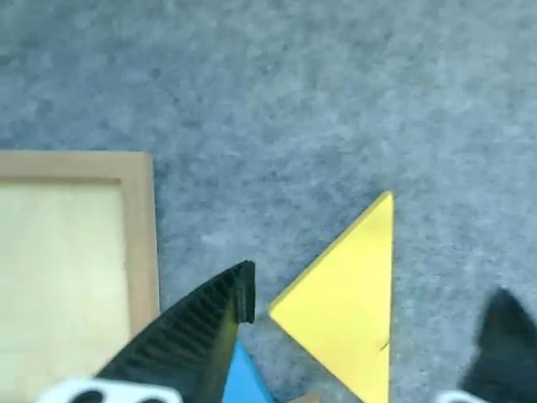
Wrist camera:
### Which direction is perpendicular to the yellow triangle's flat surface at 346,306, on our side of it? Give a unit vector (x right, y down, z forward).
[0.03, 0.13, -0.99]

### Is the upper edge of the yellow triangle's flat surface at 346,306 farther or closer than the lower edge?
closer

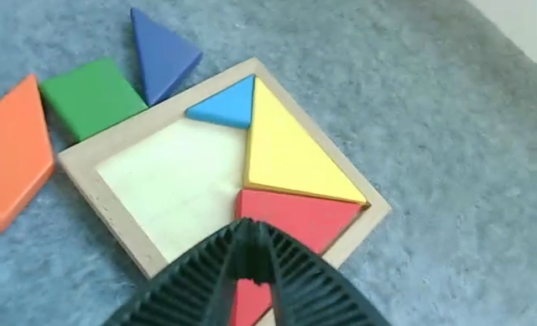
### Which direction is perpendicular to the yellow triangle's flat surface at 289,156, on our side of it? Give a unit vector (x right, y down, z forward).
[0.34, -0.42, -0.84]

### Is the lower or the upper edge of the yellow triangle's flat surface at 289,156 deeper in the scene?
upper

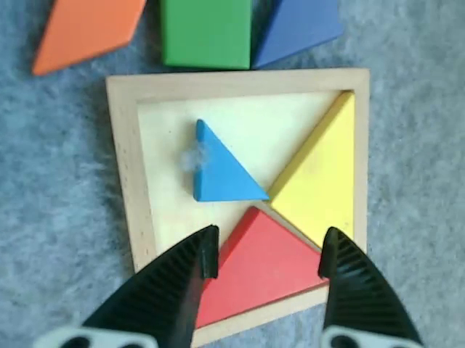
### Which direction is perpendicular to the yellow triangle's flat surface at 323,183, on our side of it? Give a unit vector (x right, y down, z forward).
[0.40, 0.19, -0.90]

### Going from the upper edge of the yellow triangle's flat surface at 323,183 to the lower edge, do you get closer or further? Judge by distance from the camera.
further

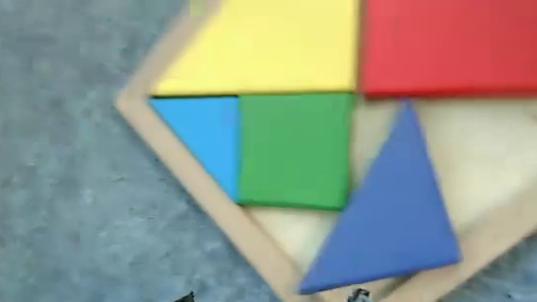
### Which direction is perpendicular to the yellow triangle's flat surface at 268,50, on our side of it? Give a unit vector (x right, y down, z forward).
[-0.27, -0.10, -0.96]

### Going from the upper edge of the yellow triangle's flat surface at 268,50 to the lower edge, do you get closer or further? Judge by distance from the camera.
closer

